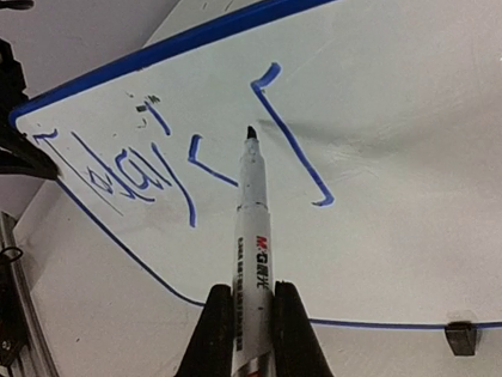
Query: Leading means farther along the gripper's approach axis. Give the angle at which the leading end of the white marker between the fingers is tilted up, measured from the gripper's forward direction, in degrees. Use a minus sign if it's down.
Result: 2
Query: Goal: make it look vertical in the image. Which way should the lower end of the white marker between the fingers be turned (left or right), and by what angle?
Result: turn it right by 1°
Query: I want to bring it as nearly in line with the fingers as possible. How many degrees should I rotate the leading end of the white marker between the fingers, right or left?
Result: 0°
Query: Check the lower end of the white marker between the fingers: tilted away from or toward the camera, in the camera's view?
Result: toward
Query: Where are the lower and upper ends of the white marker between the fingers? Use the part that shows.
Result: <251, 376> and <254, 127>
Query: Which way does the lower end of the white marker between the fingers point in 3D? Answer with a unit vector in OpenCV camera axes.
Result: x=-0.01, y=0.66, z=-0.75
